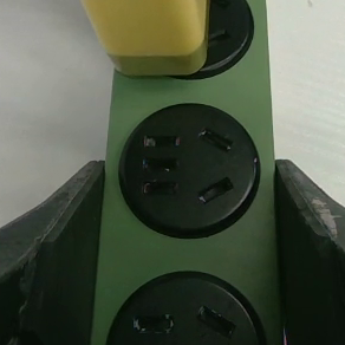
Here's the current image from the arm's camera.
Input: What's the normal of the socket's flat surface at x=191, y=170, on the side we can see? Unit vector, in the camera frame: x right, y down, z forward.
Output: x=-0.07, y=-0.34, z=-0.94
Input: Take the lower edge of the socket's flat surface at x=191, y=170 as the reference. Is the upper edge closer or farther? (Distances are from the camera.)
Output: Farther
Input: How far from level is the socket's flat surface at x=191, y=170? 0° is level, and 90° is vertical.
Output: 0°
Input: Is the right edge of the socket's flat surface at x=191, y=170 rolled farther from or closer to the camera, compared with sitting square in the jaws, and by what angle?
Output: Closer by 1°
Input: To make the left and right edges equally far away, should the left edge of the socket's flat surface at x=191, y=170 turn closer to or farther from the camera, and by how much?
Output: Turn it closer to the camera by 2°
